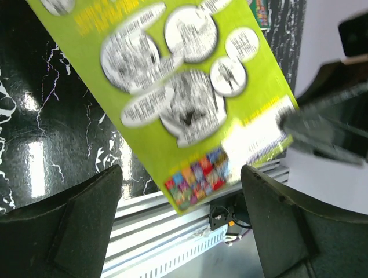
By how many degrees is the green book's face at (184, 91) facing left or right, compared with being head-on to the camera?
13° right.

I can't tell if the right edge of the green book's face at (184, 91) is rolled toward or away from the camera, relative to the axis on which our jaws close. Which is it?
Away from the camera.

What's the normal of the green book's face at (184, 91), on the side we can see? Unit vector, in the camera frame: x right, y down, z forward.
x=0.23, y=0.12, z=-0.97

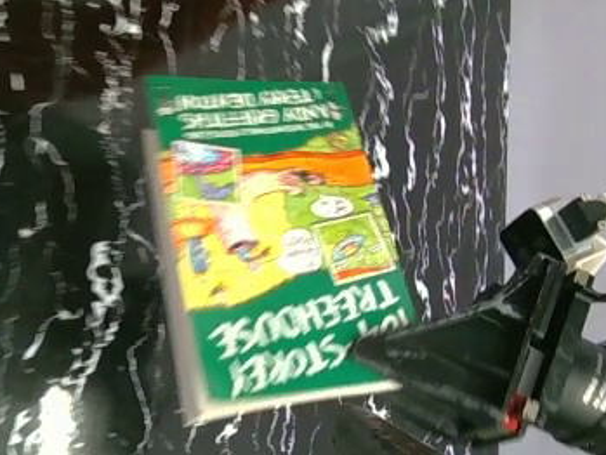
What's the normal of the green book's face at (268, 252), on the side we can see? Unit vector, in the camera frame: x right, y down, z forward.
x=0.36, y=-0.48, z=-0.80

